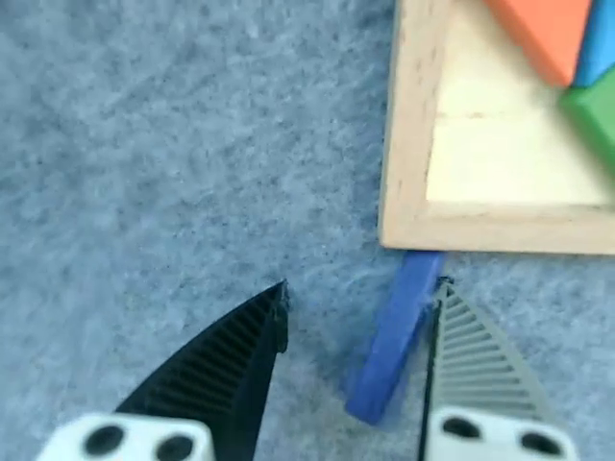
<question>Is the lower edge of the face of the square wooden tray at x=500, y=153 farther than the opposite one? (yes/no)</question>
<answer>yes</answer>
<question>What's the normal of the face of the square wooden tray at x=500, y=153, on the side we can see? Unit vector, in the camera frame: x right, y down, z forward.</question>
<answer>(-0.04, 0.38, -0.92)</answer>
